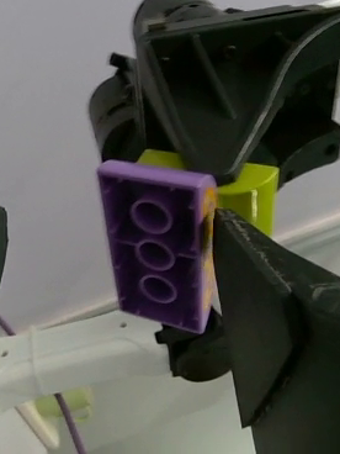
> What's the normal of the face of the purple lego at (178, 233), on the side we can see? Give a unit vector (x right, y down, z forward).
[-0.32, 0.62, -0.71]
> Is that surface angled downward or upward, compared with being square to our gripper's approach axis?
Up.
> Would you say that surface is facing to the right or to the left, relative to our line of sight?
Left.
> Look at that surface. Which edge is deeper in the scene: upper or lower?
The lower edge.
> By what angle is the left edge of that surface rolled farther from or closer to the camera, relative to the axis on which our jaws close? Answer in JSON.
{"direction": "farther", "degrees": 22}
